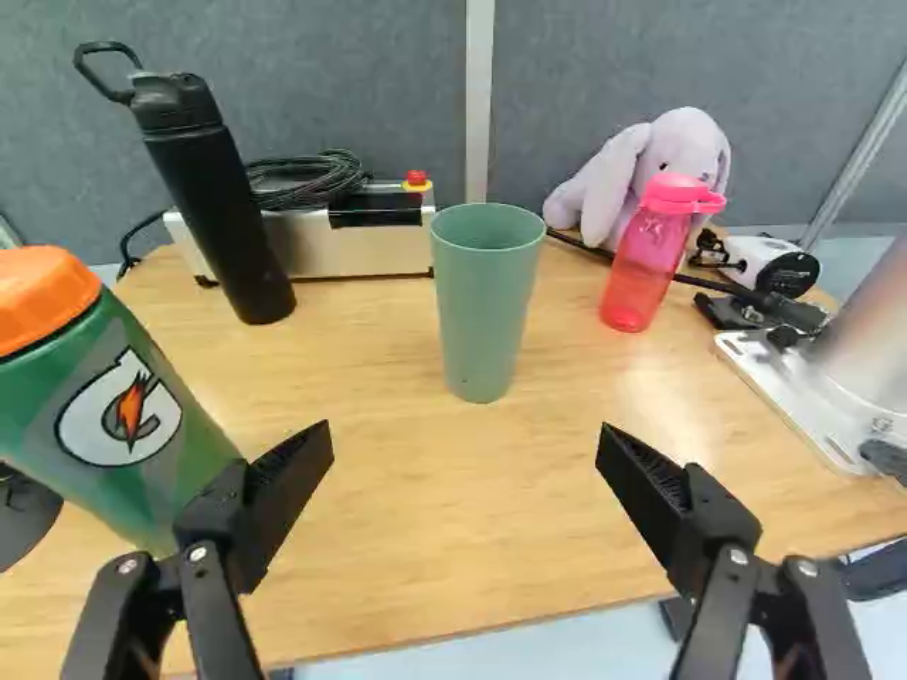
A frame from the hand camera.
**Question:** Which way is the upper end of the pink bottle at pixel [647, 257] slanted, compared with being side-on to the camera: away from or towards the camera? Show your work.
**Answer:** Ends: upper [683, 174]; lower [615, 328]
Axis, lower to upper (right, down, forward): (0.06, -0.79, -0.61)
Result: towards the camera

